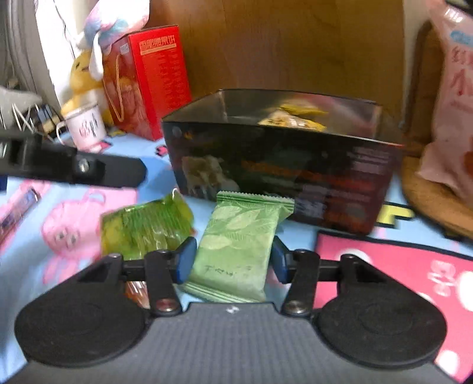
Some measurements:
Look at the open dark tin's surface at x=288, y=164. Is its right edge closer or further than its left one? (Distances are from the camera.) closer
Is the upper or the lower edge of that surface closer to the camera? upper
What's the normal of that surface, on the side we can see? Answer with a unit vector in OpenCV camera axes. [-0.43, 0.56, -0.71]
